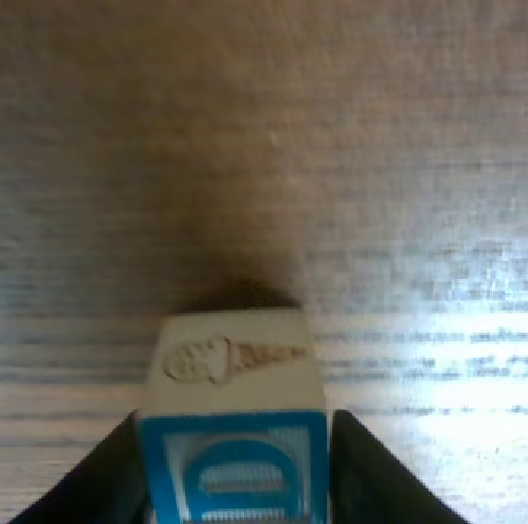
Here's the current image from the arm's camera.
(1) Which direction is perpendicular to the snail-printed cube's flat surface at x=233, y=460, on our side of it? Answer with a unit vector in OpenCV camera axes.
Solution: x=0.05, y=0.30, z=-0.95
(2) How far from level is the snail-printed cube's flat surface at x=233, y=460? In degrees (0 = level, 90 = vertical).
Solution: 7°.
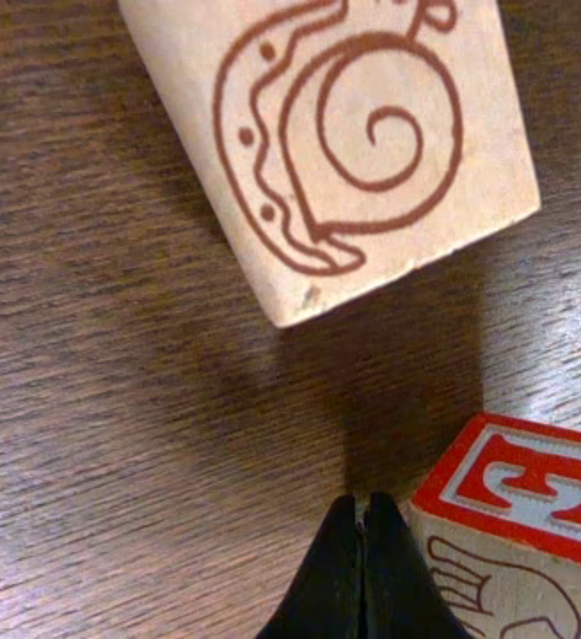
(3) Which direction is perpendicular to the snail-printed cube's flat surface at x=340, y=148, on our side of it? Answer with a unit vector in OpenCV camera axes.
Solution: x=0.16, y=0.32, z=-0.93
